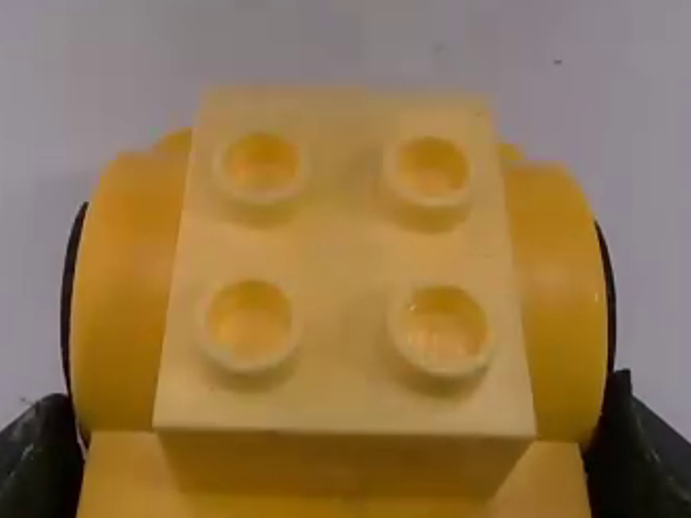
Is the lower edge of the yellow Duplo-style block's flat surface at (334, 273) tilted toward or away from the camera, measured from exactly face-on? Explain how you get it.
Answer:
Normal (right, down, forward): [0.09, -0.43, -0.90]
Result: Toward
